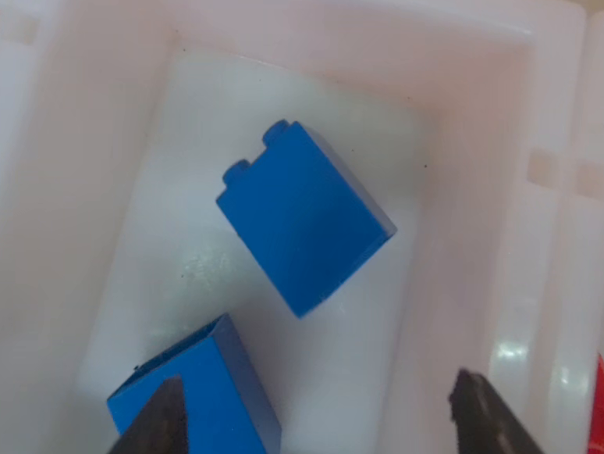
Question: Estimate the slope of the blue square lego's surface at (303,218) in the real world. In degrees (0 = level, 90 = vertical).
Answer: 3°.

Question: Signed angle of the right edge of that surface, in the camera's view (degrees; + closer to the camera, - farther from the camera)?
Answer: 3

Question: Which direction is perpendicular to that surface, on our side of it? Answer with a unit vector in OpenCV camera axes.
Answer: [-0.05, 0.01, -1.00]

